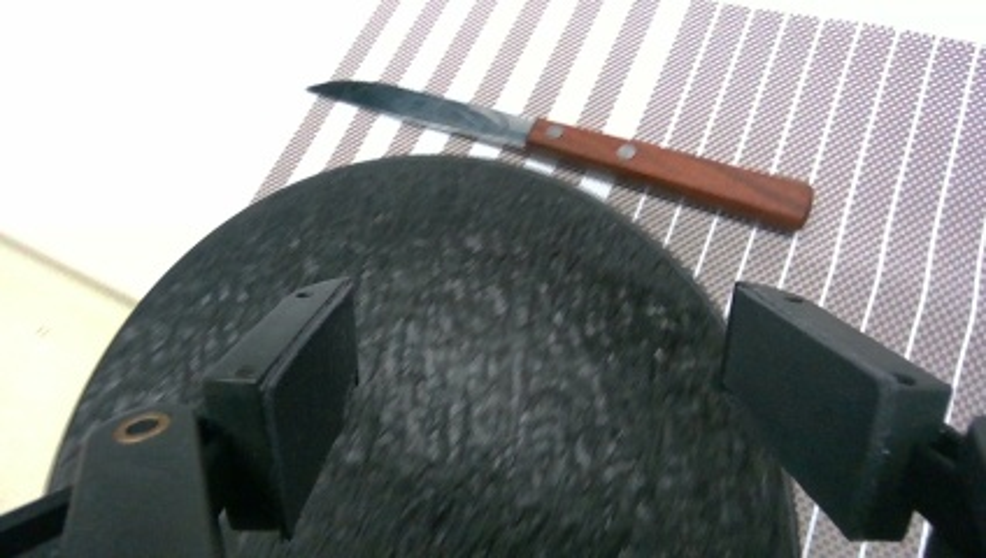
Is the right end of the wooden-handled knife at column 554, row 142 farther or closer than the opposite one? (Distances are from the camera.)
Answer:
Closer.
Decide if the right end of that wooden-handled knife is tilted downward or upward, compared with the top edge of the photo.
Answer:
Down.
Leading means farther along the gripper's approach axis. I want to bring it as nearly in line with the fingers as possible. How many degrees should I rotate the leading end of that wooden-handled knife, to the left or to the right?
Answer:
Turn it 63 deg right.
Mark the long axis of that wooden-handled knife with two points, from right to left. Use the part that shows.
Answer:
column 809, row 212 and column 310, row 76
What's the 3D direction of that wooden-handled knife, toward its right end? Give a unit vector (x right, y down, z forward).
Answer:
[0.87, 0.35, -0.36]
